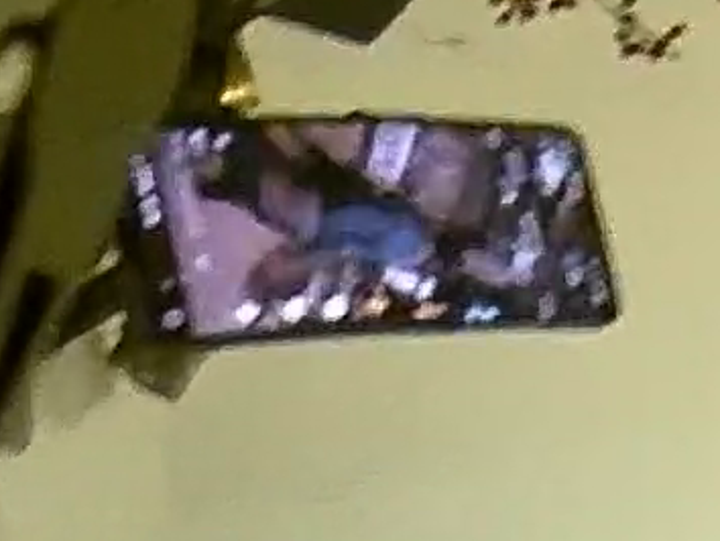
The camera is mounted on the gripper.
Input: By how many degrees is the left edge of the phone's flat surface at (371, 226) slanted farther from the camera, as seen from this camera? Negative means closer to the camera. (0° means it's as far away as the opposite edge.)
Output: -29
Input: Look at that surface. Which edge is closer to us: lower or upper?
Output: lower
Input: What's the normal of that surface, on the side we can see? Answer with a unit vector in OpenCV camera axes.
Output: (0.44, -0.37, -0.82)
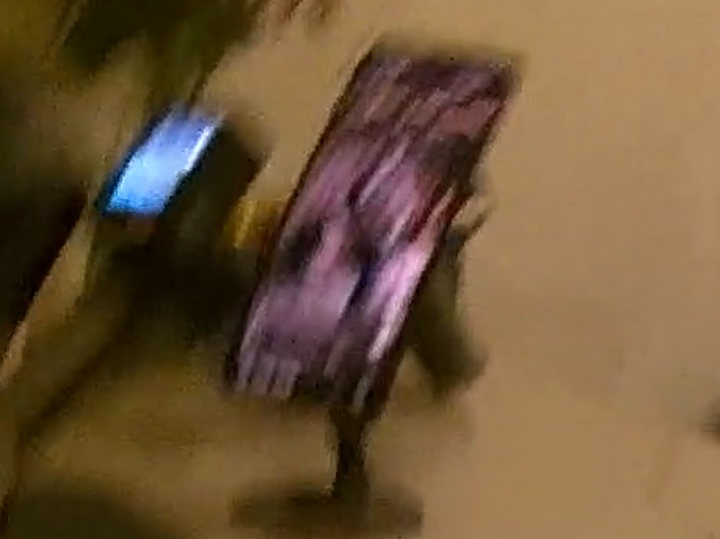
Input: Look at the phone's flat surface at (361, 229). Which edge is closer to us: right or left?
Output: right
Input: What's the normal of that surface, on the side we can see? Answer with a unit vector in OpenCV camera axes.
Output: (-0.37, -0.27, -0.89)
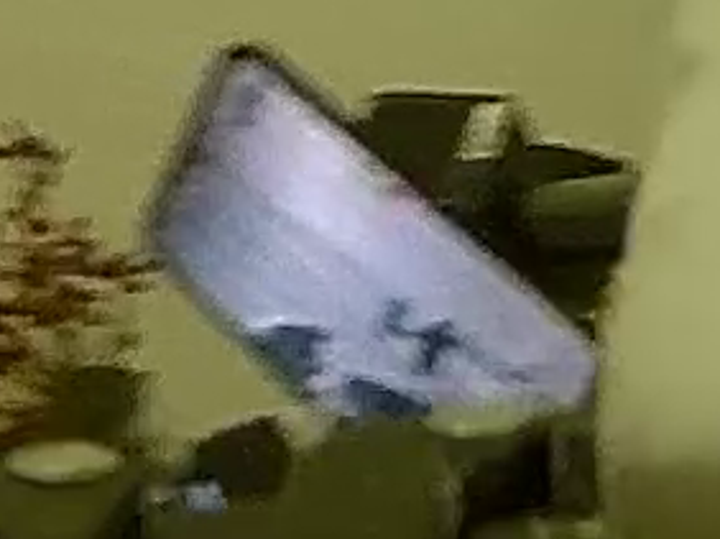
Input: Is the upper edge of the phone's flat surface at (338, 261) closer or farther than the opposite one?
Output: closer
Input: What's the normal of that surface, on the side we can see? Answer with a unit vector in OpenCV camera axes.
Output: (-0.63, 0.20, -0.75)
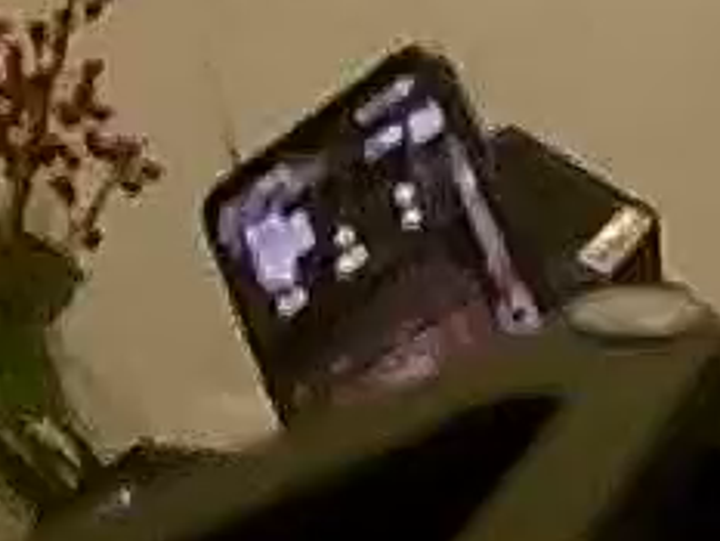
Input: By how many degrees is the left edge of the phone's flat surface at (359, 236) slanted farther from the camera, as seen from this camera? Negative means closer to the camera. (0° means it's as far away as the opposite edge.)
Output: 35
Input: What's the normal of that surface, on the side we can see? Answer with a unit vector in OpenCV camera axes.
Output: (-0.57, -0.04, -0.82)
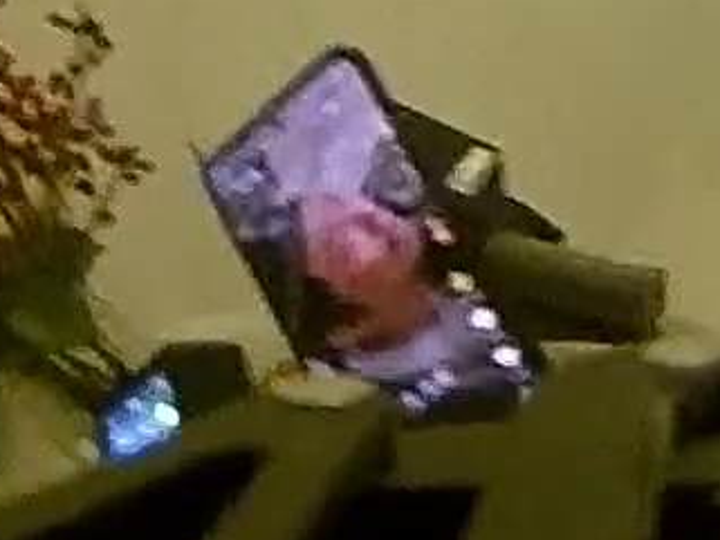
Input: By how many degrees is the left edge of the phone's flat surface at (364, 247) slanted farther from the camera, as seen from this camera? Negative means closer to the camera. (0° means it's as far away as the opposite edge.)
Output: 37
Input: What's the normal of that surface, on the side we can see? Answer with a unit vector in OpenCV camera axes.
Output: (-0.60, 0.01, -0.80)
